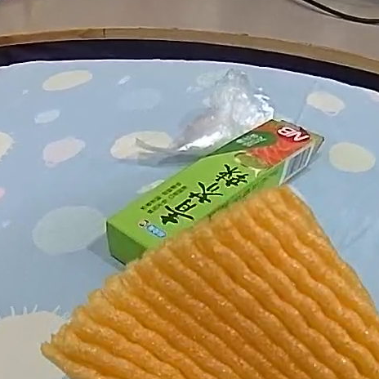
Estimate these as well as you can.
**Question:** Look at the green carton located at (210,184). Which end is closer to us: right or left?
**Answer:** Left

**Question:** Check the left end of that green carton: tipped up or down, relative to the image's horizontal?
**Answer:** Down

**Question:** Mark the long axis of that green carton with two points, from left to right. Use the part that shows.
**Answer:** (107,247) and (318,129)

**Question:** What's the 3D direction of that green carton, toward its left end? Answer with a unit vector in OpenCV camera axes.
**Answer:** (-0.73, 0.43, -0.53)

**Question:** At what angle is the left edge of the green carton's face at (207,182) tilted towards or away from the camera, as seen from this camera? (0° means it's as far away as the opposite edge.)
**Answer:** Towards by 2 deg

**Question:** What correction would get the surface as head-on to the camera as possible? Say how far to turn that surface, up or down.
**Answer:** Turn it down by 51 deg

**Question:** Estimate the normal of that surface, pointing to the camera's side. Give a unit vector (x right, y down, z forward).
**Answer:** (-0.01, -0.77, -0.64)

